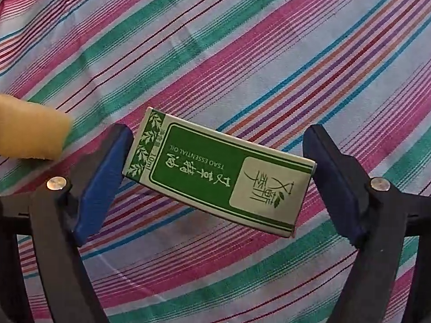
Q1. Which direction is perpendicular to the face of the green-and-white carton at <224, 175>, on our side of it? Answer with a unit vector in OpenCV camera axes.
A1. (-0.16, -0.04, -0.99)

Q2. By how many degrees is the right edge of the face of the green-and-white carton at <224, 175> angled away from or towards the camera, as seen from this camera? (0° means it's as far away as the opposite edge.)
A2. 7 deg towards

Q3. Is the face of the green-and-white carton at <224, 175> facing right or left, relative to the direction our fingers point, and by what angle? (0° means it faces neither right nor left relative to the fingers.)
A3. 12 deg left

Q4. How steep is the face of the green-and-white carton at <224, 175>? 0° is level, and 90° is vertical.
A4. 5 deg

